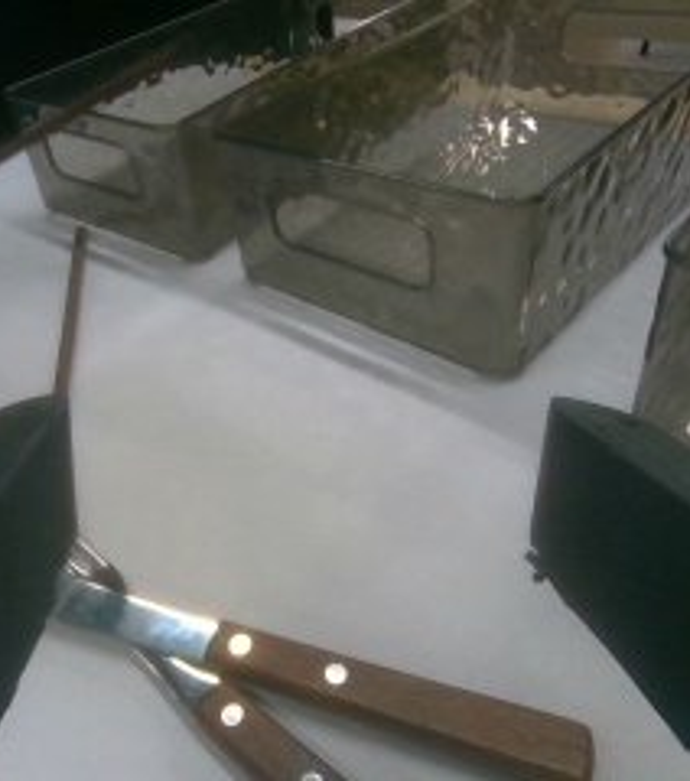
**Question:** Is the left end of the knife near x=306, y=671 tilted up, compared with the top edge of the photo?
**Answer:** yes

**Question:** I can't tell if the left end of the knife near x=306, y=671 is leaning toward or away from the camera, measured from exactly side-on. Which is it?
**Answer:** away from the camera

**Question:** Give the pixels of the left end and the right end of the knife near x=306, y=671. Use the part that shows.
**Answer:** x=56, y=591 and x=592, y=762

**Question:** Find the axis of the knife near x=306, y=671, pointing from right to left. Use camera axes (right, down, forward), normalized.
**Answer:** [-0.94, -0.11, 0.33]

